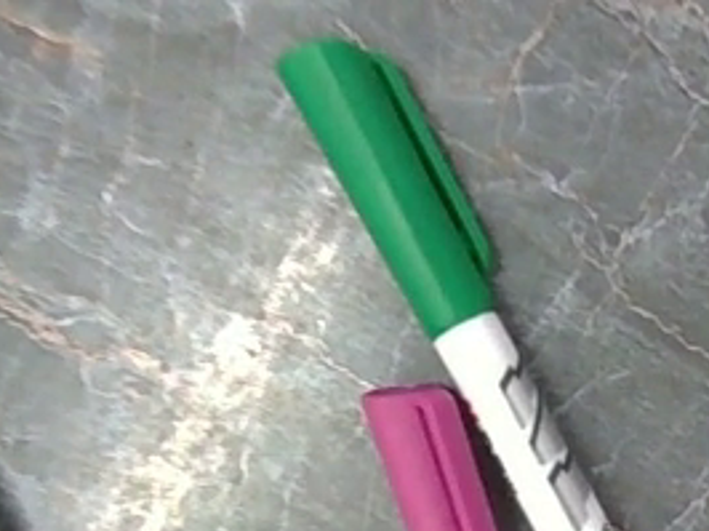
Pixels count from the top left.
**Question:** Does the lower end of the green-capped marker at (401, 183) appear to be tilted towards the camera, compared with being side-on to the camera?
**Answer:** yes

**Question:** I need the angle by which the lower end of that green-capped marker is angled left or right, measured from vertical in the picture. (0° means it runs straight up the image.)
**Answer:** 28 deg right

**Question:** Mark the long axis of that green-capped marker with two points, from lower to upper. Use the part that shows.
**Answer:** (474, 319) and (320, 34)

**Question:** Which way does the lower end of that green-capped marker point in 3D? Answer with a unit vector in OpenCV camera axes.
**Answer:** [0.46, 0.86, -0.22]

